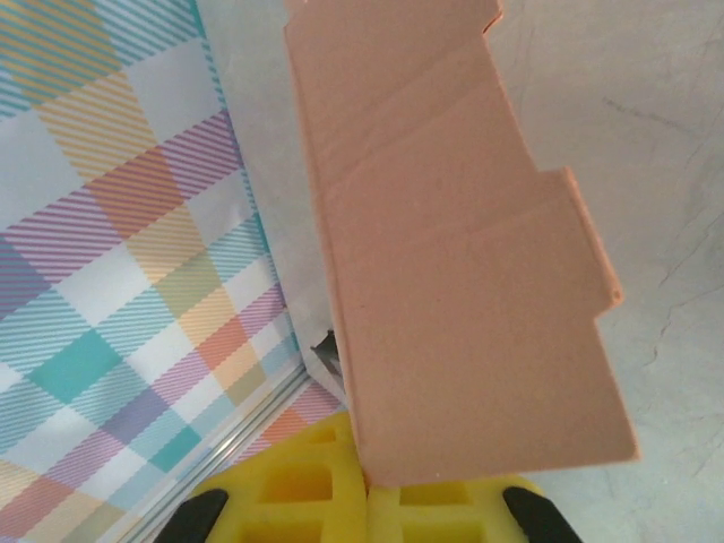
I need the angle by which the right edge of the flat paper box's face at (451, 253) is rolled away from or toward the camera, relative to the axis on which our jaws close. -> 29 degrees toward
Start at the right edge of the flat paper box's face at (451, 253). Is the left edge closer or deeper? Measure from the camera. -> Deeper
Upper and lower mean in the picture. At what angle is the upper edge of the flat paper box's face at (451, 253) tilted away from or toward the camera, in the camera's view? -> 12 degrees away
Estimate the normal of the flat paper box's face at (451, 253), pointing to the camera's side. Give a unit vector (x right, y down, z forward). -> (-0.48, -0.16, -0.86)
